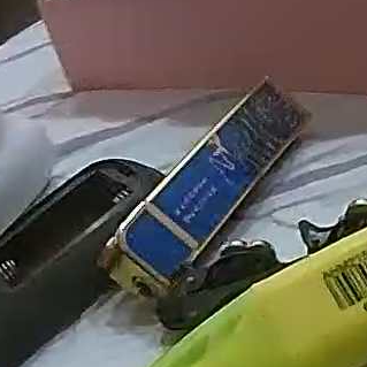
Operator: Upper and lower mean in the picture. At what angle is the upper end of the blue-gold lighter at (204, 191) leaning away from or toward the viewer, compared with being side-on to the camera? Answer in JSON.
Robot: {"direction": "away", "degrees": 40}
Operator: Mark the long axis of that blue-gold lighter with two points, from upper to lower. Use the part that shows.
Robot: (289, 96) and (124, 289)
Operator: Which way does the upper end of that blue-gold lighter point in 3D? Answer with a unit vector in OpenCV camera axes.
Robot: [0.53, -0.59, 0.61]
